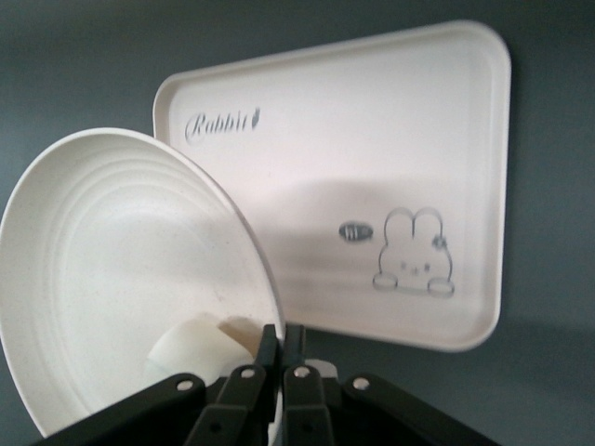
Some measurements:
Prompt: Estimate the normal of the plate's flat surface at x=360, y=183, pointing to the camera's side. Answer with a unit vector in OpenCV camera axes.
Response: (-0.44, 0.09, -0.89)

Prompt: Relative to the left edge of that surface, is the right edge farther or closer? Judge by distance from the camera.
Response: Closer

